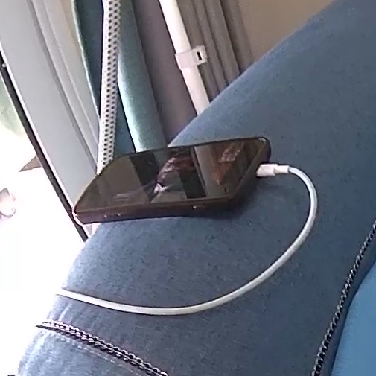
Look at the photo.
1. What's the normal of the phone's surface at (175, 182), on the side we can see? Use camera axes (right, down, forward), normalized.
[-0.36, -0.78, -0.51]
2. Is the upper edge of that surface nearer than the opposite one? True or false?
False.
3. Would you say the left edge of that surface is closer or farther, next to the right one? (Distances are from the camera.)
Farther.
